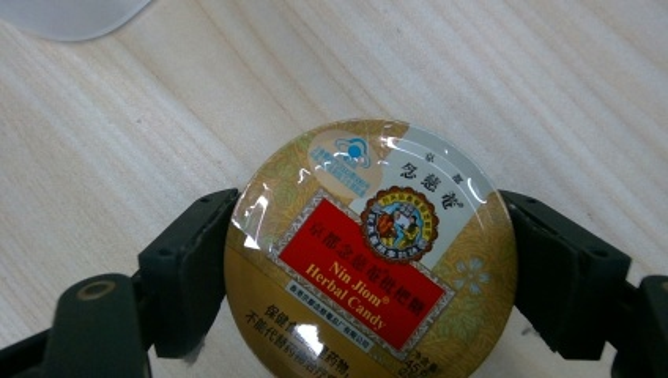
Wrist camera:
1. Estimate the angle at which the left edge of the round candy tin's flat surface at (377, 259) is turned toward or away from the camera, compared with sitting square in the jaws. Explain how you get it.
Normal (right, down, forward): x=-0.01, y=0.00, z=-1.00
Line between the fingertips: x=1.00, y=0.01, z=0.01
Result: 1 degree away
